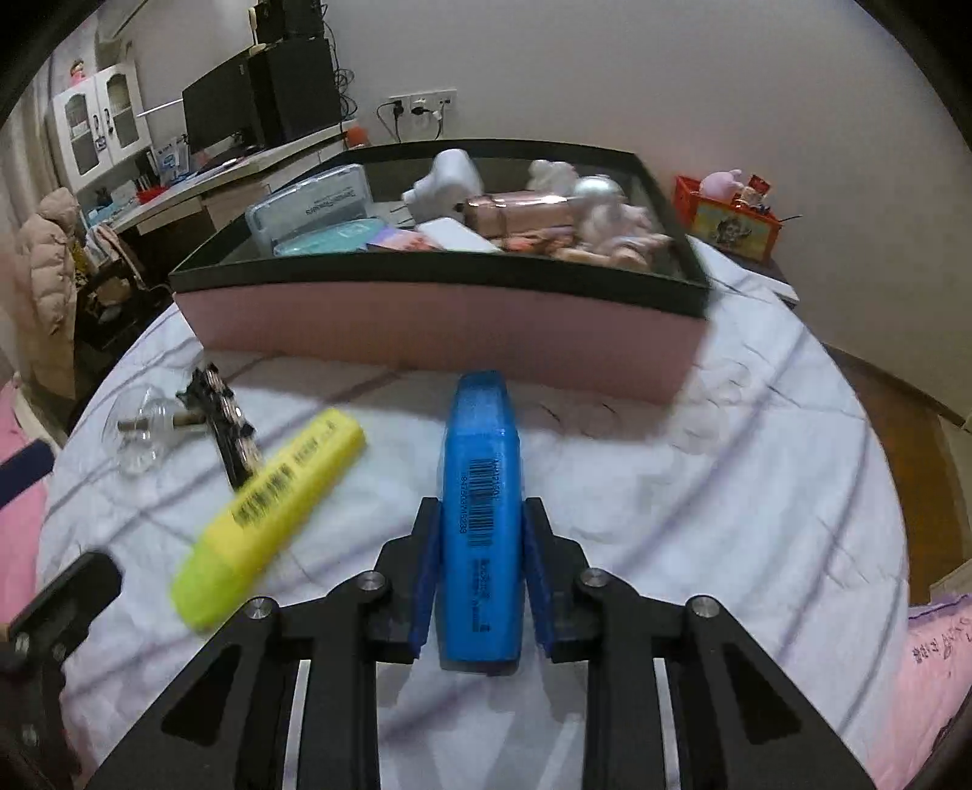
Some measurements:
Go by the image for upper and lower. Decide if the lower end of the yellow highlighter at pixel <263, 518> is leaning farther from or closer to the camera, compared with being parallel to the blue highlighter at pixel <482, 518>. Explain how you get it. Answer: Ends: lower <182, 619>; upper <353, 419>
Axis, upper to lower (right, down, forward): [-0.51, 0.63, -0.58]
Other ends: lower <480, 663>; upper <483, 371>
Other axis, upper to lower: [0.00, 0.81, -0.59]
Result: Farther
